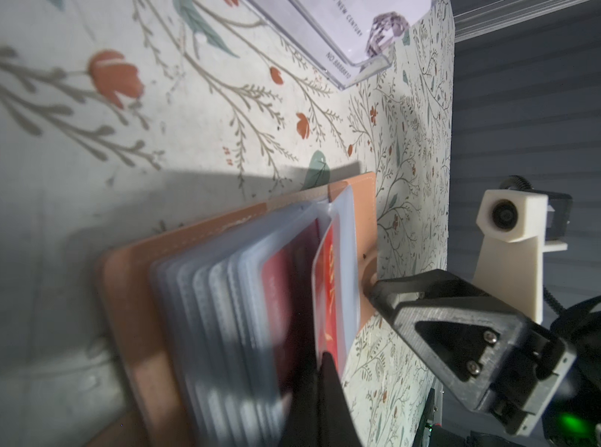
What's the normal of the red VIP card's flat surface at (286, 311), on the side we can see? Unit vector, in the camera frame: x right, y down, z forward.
x=0.89, y=-0.06, z=-0.45

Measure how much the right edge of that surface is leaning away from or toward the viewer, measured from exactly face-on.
60° away

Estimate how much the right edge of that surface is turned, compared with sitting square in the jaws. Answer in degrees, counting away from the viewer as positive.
66

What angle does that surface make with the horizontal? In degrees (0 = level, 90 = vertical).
13°

